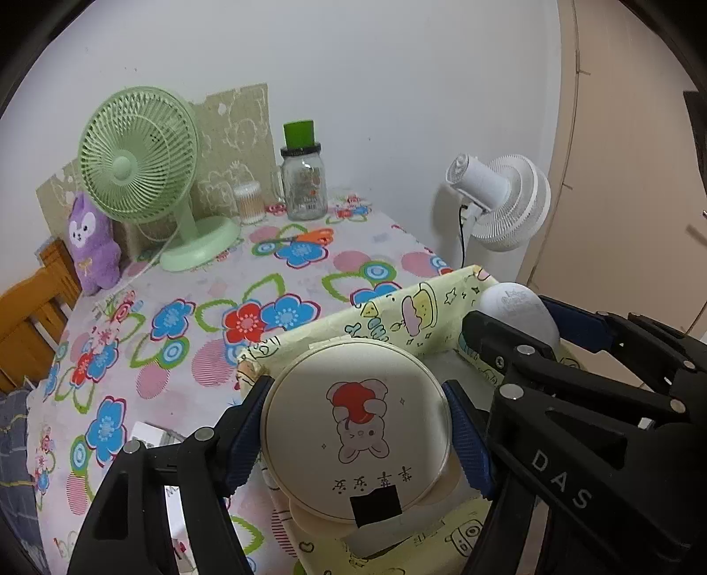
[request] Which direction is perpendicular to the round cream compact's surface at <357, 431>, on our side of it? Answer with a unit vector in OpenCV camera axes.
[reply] (0.10, -0.50, -0.86)
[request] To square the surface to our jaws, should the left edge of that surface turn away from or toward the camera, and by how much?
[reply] turn it away from the camera by 6 deg
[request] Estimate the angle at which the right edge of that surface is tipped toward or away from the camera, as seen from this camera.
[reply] away from the camera by 7 deg
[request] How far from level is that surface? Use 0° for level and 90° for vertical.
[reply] 22 deg
